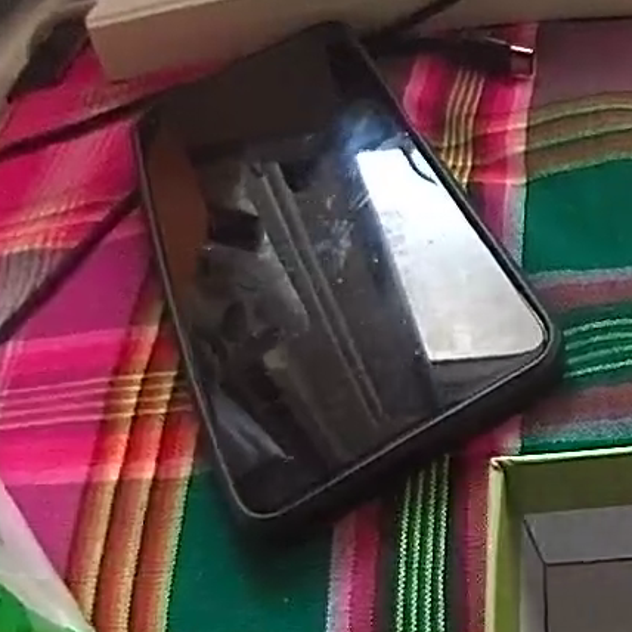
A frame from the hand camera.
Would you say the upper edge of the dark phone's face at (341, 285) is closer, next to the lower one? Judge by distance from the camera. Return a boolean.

false

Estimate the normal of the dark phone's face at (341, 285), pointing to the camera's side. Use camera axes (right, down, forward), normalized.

x=-0.34, y=-0.63, z=-0.70

